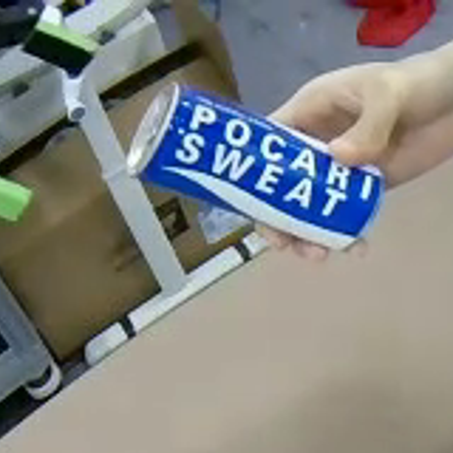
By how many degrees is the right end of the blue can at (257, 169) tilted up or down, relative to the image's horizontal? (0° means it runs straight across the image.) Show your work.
Ends: right (370, 223); left (143, 119)
Result: 25° down
